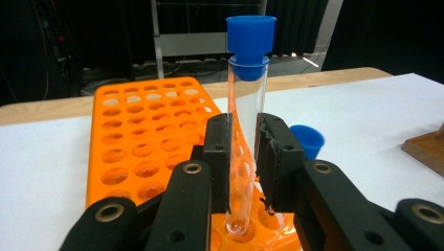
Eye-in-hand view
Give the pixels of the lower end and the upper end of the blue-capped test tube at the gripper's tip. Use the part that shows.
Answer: (238, 235) and (251, 16)
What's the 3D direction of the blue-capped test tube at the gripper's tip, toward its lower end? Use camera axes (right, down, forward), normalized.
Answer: x=0.00, y=0.87, z=0.50
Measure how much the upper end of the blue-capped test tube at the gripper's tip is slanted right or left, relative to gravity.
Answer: 4° left
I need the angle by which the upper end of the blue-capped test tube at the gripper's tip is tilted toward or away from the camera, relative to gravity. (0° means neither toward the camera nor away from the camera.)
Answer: 5° away from the camera
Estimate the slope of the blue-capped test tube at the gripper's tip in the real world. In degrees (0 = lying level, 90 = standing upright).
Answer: 84°
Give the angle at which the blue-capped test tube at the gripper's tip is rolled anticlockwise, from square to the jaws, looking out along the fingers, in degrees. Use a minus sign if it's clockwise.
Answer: 0
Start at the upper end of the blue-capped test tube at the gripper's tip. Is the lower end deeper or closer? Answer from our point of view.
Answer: Deeper
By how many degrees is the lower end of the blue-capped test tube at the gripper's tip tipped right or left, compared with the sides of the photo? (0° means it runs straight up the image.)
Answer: 3° left
